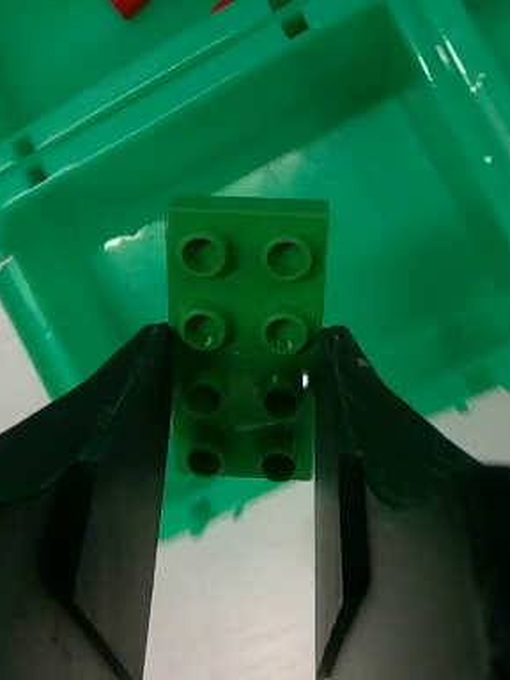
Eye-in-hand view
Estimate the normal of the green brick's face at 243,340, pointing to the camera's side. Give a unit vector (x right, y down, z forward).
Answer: (-0.04, 0.43, -0.90)
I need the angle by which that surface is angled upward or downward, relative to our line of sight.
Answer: Downward by 26°.
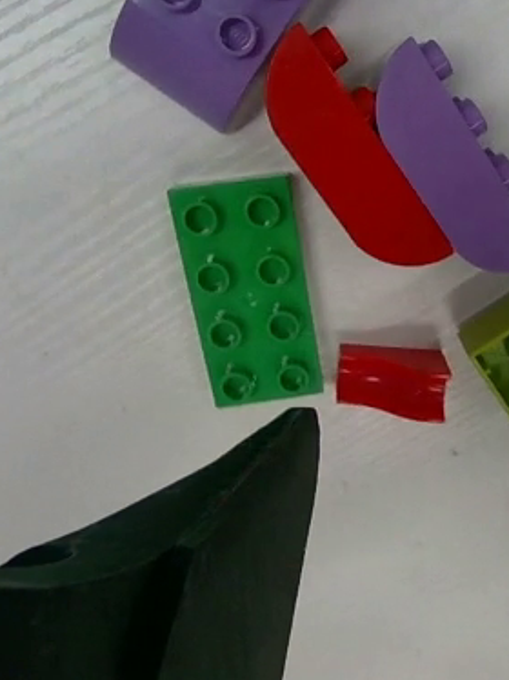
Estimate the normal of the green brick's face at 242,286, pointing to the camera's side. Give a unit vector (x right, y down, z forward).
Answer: (-0.07, 0.34, -0.94)
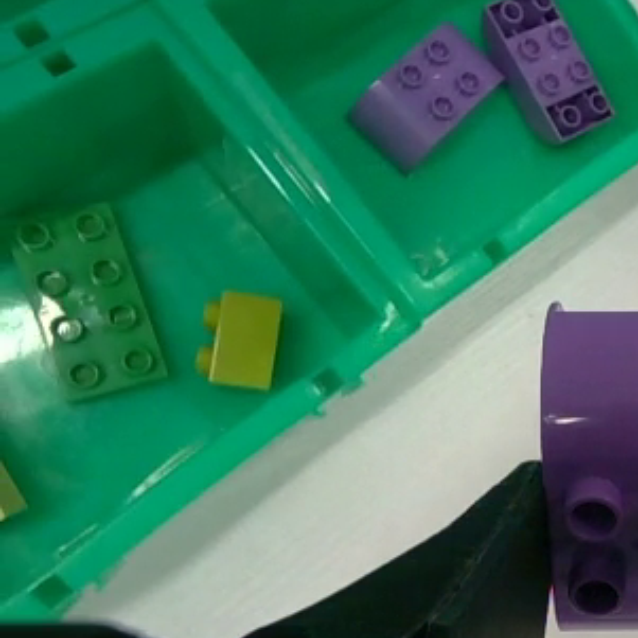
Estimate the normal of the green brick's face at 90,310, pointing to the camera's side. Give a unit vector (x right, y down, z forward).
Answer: (0.11, -0.13, -0.99)
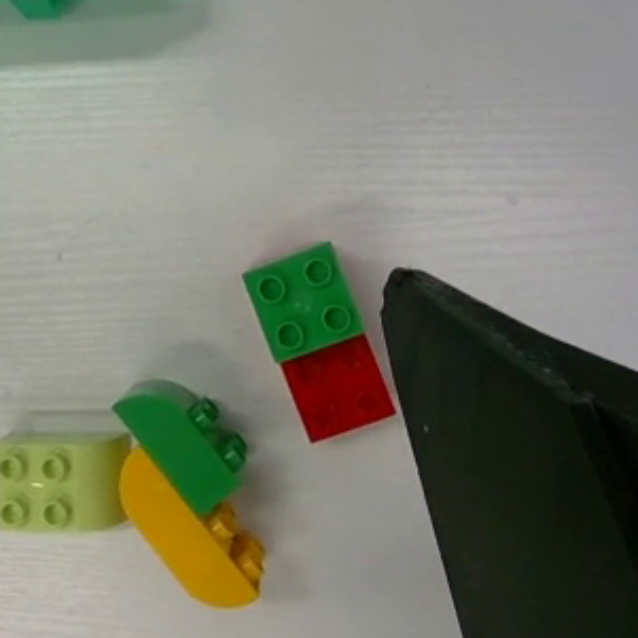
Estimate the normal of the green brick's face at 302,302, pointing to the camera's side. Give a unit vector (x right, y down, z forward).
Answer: (0.03, 0.08, -1.00)
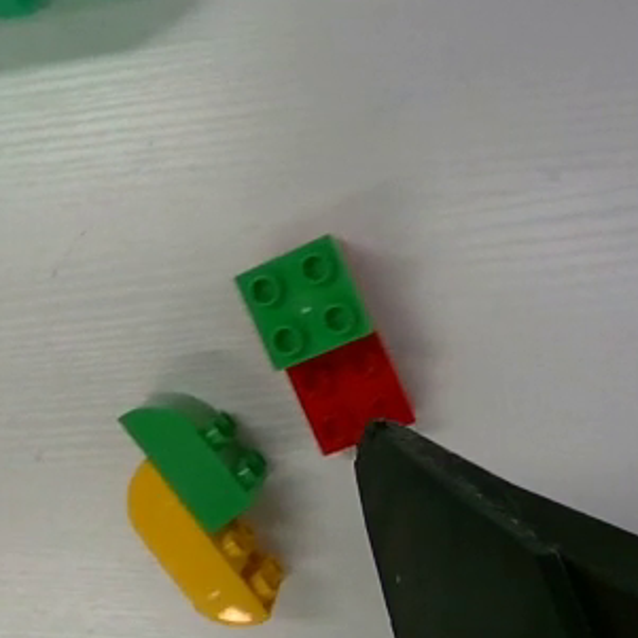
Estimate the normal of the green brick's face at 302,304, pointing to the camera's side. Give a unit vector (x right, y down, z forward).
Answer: (-0.07, 0.04, -1.00)
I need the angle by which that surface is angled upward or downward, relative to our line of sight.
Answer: Downward by 2°.
